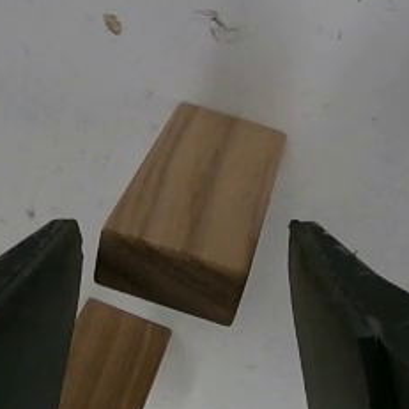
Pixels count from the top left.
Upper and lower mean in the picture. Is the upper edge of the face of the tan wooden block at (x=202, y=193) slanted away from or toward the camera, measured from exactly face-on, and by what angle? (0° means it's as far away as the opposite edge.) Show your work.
Normal (right, down, forward): (0.21, -0.79, -0.58)
Result: Away by 54°.
